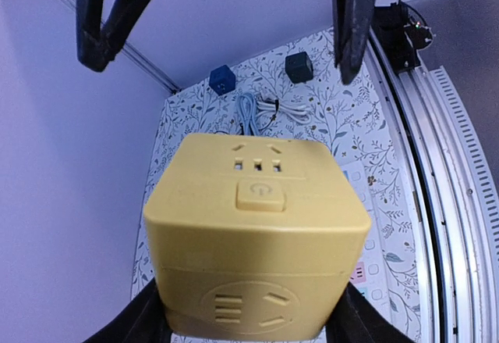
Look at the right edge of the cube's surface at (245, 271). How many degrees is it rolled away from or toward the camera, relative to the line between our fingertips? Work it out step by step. Normal (right, down, forward): x=0.00, y=0.46, z=-0.89
Line between the fingertips: x=1.00, y=0.00, z=0.01
Result: 0 degrees
